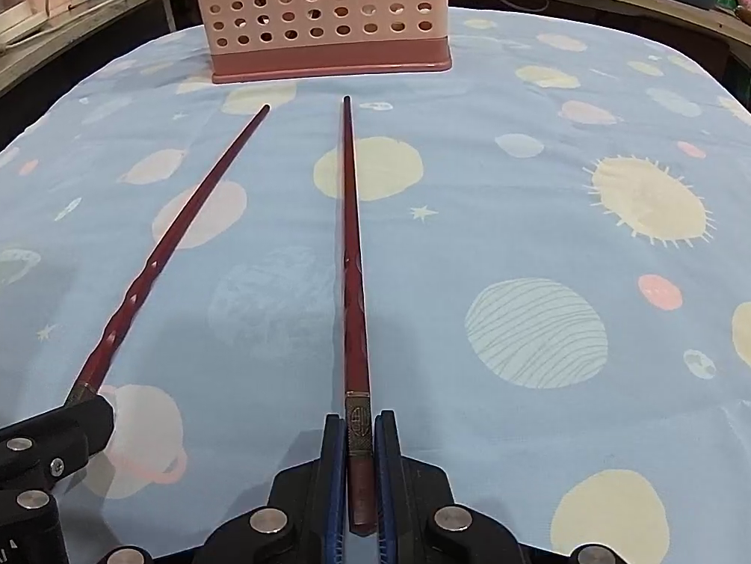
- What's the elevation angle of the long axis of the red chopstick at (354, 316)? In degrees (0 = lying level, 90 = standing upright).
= 2°.
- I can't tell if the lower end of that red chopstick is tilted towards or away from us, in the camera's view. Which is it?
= Towards.
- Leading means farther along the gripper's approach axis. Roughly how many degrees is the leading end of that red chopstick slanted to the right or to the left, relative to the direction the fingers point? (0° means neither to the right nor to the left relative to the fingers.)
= Left by 3°.
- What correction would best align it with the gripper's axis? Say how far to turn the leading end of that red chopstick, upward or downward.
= Turn it down by 34°.
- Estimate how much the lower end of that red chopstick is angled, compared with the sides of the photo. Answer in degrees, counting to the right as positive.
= 2
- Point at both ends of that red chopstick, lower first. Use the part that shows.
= (364, 535) and (346, 96)
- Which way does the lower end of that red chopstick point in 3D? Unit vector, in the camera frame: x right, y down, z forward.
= (0.06, 0.70, -0.71)
